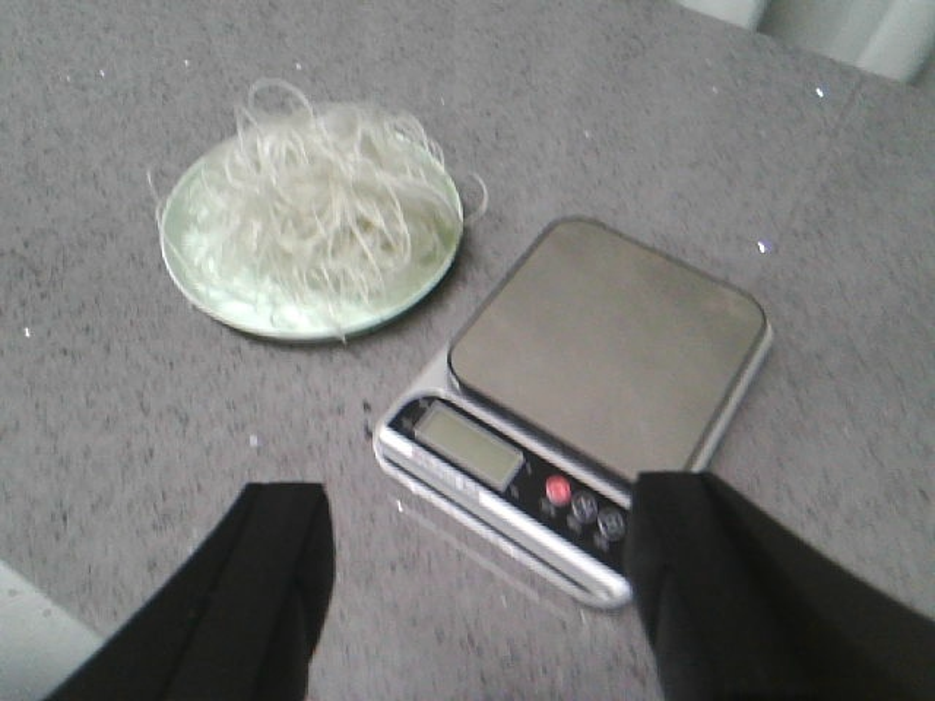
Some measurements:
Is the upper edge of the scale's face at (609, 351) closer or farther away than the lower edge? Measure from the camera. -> farther away
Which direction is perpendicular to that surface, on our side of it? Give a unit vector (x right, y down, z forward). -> [0.04, -0.53, -0.85]
